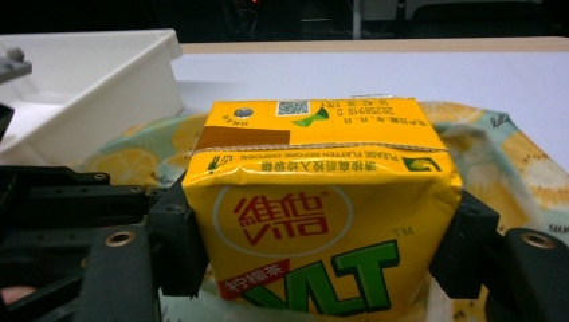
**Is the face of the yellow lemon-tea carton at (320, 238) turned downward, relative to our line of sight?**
Yes

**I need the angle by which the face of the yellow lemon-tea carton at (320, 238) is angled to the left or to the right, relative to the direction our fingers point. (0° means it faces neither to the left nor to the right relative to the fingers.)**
2 degrees left

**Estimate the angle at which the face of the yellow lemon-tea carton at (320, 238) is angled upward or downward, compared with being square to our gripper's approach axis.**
13 degrees down

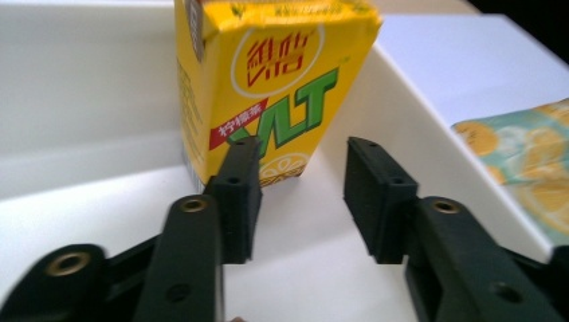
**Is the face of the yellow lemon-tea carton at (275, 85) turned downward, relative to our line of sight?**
Yes

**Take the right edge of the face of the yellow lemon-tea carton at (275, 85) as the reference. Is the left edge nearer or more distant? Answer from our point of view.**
Nearer

